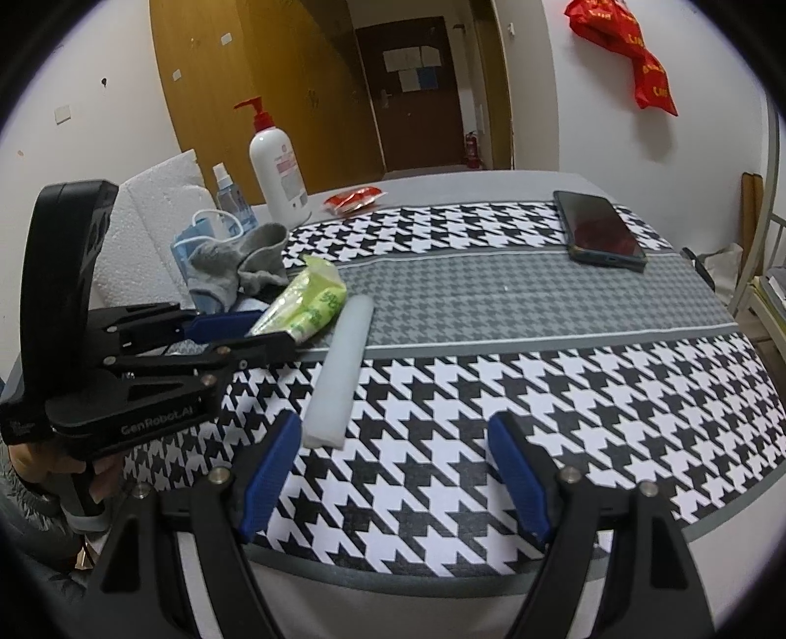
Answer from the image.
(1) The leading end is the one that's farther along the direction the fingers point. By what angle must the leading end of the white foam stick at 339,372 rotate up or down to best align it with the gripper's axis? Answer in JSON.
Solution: {"turn": "down", "degrees": 30}
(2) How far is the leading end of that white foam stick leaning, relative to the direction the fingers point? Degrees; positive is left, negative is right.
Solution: -7
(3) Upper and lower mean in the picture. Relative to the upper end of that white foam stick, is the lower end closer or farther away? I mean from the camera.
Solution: Closer
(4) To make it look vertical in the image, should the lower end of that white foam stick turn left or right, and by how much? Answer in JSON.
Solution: {"turn": "right", "degrees": 16}
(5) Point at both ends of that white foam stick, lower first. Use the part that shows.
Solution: 318,450 and 362,294
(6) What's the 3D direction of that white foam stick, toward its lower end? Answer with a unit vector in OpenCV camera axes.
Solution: (-0.11, 0.66, -0.74)
